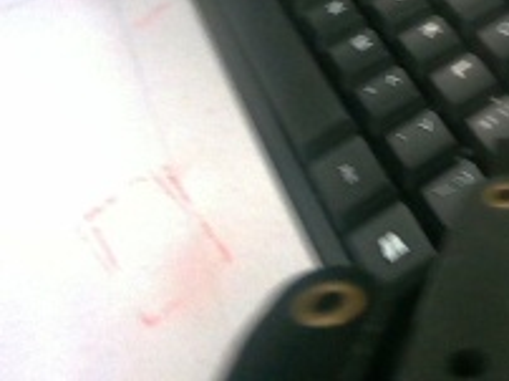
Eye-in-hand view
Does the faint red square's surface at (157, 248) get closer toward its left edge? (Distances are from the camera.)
No.
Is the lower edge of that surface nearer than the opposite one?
Yes.
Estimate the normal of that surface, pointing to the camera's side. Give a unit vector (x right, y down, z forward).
[-0.42, -0.45, -0.79]
